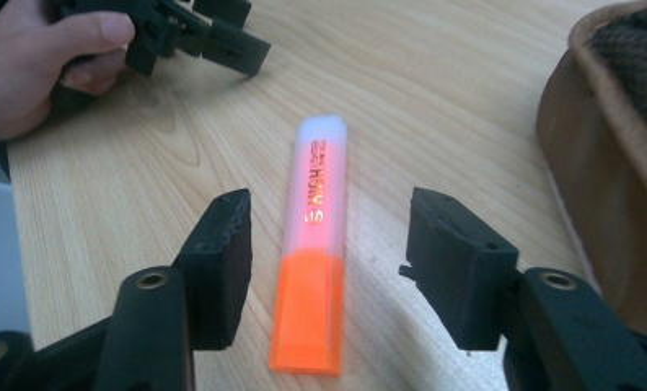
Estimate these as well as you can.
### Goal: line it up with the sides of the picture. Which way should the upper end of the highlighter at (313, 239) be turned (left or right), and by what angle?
turn it 3 degrees left

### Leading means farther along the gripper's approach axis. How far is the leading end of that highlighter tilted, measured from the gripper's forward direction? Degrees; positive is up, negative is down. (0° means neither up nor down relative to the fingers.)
36

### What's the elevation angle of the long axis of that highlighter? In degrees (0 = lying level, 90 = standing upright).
1 degree

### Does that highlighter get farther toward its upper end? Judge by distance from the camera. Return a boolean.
true

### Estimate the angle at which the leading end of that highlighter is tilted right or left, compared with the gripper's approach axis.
5 degrees right

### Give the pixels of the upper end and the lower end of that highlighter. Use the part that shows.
(319, 115) and (305, 373)

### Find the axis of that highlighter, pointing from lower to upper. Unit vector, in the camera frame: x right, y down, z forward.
(0.03, -0.81, 0.59)

